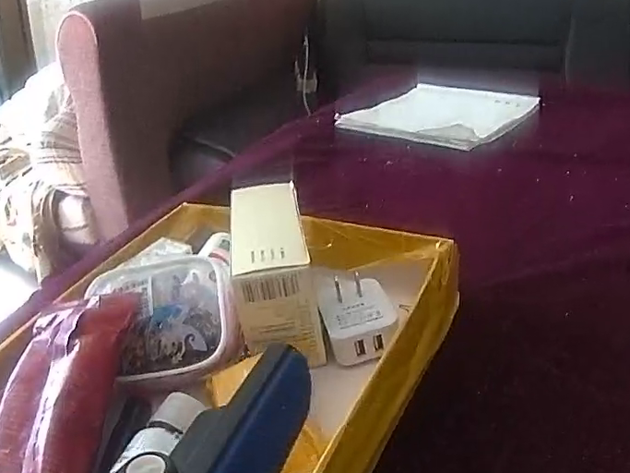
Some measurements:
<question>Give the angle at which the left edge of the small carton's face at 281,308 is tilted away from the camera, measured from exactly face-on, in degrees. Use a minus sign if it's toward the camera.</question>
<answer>-4</answer>
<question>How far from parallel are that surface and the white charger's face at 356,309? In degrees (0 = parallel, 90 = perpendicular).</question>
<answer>86 deg.</answer>
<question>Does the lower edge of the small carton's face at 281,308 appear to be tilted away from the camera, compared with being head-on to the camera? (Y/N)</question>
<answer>Y</answer>
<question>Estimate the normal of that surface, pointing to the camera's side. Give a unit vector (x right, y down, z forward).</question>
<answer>(0.10, 0.45, -0.89)</answer>
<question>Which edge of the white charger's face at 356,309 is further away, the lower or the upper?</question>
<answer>Upper.</answer>
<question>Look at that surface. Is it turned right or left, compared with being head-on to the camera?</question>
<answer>Left.</answer>
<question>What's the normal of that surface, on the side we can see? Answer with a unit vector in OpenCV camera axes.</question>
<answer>(-0.16, -0.84, -0.52)</answer>
